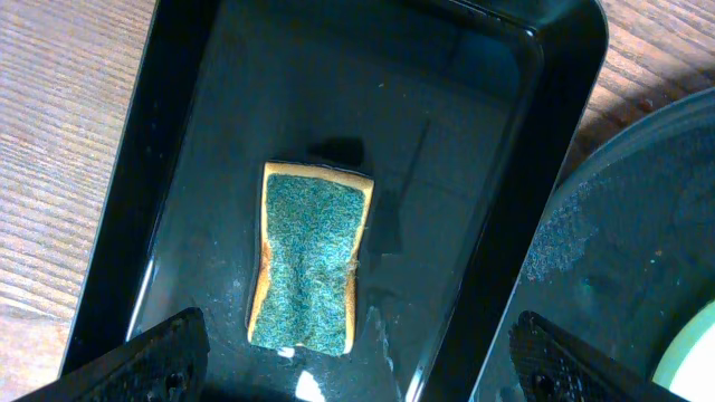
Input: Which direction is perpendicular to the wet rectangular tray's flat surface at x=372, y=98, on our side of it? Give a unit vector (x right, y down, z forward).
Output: [0.07, 0.13, -0.99]
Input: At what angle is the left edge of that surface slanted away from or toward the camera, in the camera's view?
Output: 6° toward the camera.
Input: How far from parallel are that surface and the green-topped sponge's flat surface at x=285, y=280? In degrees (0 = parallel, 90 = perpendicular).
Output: 3°.
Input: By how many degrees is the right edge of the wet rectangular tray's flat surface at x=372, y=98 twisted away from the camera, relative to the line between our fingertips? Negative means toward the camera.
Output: 4
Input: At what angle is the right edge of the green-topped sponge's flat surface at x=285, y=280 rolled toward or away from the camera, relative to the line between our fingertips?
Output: 5° away from the camera.
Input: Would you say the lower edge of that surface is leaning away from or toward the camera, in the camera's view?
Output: Away from the camera.
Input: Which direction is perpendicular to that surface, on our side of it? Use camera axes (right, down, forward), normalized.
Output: [0.08, 0.18, -0.98]
